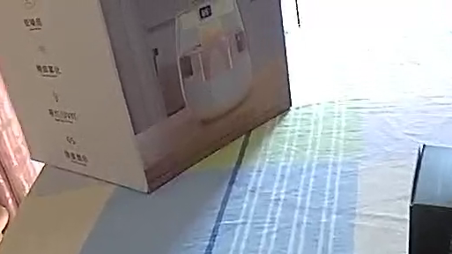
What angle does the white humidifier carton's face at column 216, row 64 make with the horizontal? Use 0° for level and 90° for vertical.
89°
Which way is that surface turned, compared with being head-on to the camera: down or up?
down
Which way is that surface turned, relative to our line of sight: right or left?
right
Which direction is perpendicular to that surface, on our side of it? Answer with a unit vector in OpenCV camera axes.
(0.71, 0.20, -0.67)
